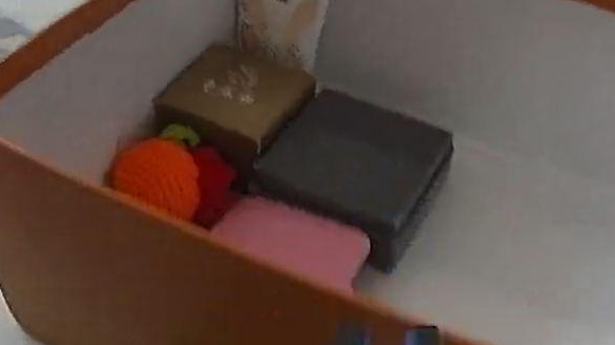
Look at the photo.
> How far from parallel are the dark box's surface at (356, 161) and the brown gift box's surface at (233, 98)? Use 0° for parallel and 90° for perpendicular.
1°
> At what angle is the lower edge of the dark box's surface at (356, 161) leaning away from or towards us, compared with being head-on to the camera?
49° towards us
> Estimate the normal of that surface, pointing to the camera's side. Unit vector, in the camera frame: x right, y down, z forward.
[0.06, -0.75, -0.66]
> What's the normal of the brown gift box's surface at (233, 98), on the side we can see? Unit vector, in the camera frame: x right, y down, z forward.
[0.06, -0.75, -0.66]
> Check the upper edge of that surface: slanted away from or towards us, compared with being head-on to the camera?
away from us
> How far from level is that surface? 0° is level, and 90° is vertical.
2°
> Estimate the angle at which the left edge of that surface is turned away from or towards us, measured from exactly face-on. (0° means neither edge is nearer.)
1° towards us
